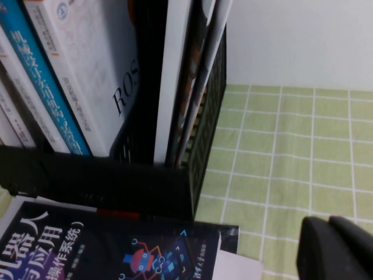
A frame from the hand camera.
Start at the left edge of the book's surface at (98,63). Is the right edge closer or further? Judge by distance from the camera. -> further
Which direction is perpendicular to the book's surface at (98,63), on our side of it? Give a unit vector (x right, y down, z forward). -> (0.96, 0.12, -0.24)
